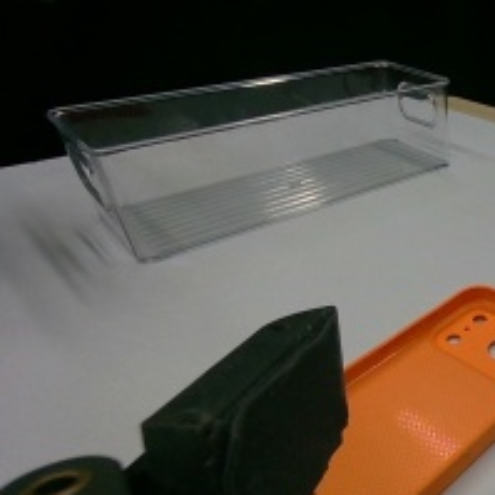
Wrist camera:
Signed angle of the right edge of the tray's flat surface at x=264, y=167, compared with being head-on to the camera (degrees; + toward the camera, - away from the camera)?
-26
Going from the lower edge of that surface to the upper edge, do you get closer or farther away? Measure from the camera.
closer
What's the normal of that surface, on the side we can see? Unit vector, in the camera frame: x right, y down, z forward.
x=0.41, y=0.38, z=-0.83
